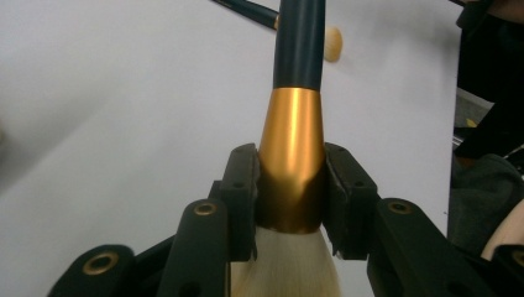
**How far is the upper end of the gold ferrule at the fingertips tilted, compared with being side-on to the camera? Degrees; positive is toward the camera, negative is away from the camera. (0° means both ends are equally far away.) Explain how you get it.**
Ends: upper (294, 88); lower (290, 233)
Axis, lower to upper (right, down, forward): x=0.04, y=-0.99, z=0.11
Result: -5

